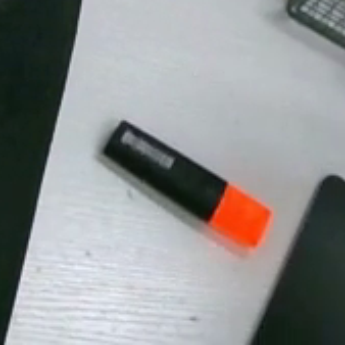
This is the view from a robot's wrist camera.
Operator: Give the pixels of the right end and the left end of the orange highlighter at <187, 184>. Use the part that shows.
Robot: <265, 233> and <110, 136>
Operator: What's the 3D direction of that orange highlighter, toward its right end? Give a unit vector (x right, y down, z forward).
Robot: x=0.85, y=0.52, z=0.11
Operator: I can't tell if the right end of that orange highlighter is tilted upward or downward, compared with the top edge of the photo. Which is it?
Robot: down
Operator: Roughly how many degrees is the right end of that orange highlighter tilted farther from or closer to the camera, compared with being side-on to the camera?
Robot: 8° farther
